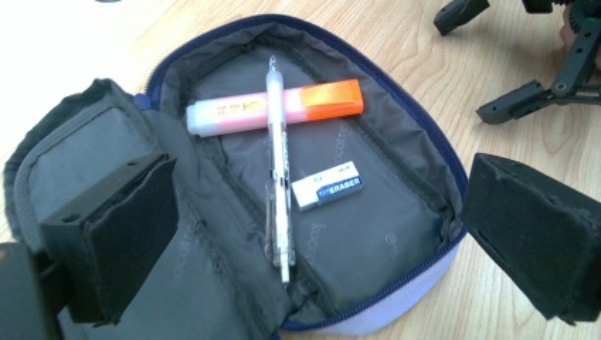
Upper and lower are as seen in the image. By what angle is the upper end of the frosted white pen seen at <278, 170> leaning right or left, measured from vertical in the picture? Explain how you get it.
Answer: Ends: upper <275, 57>; lower <282, 282>
Result: Left by 2°.
